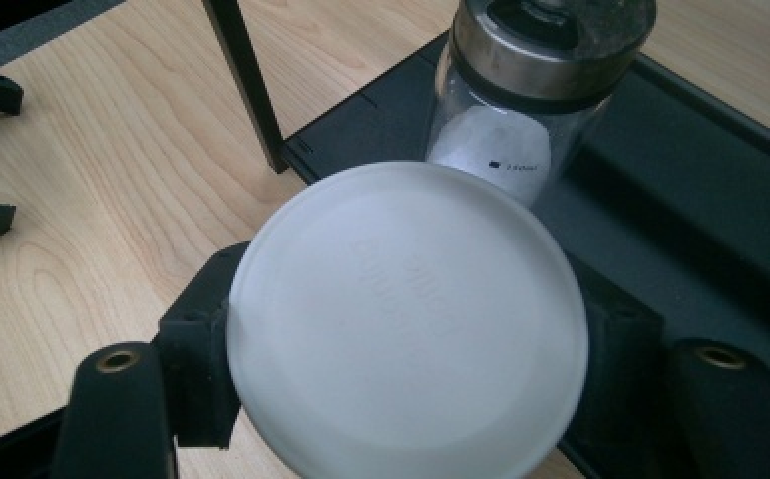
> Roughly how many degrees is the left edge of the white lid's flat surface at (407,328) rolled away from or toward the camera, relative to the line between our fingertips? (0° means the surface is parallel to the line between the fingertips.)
3° away from the camera
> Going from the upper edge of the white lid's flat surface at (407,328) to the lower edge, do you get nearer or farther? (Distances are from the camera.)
nearer
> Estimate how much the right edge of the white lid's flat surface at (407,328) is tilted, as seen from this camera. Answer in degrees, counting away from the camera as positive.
5
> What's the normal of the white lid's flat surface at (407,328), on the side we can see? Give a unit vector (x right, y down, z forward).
x=0.03, y=-0.44, z=-0.90
